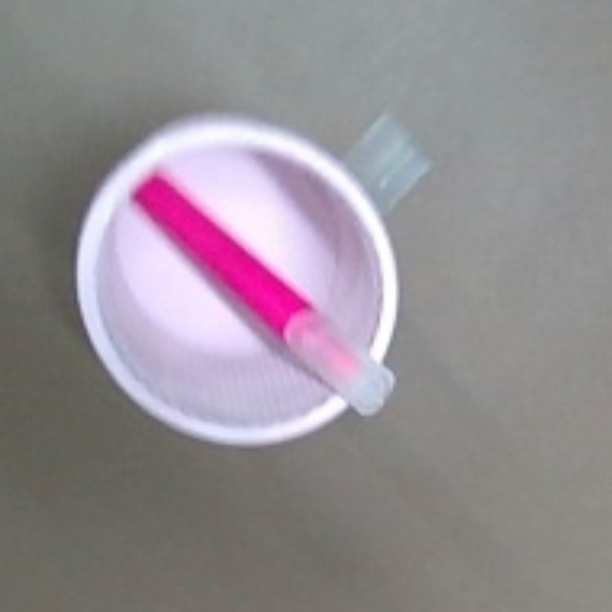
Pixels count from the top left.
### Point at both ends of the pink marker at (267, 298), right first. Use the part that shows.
(384, 404) and (140, 183)

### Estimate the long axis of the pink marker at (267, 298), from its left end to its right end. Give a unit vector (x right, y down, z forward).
(0.73, 0.65, -0.22)

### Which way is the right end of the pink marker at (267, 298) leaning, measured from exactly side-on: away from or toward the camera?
Toward the camera

